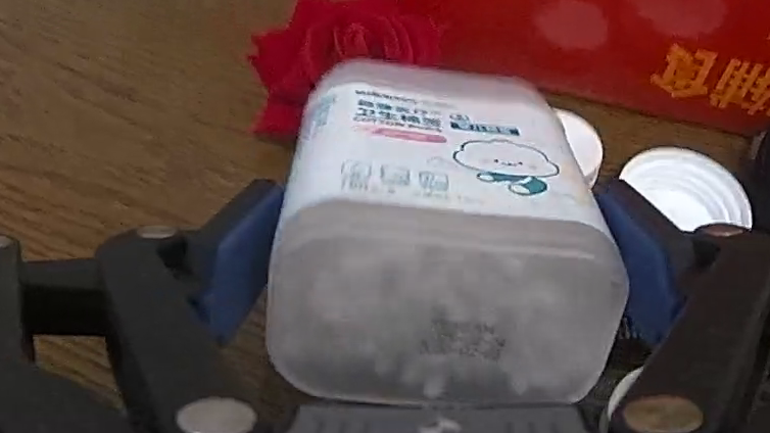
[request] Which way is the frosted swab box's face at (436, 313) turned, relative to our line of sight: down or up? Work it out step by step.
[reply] Normal (right, down, forward): (0.00, 0.42, -0.91)
Result: down
